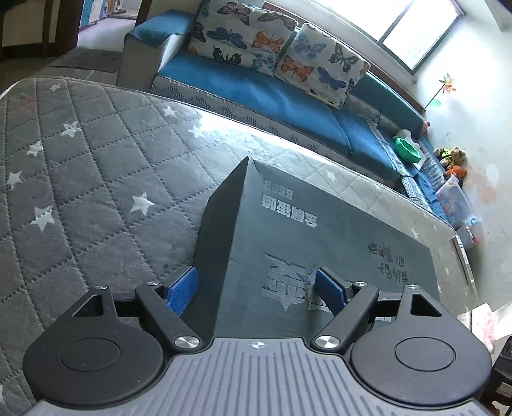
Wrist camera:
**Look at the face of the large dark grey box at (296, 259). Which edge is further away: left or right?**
Right.

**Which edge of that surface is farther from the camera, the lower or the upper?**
Upper.

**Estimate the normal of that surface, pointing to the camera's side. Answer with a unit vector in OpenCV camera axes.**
[0.41, -0.52, -0.75]

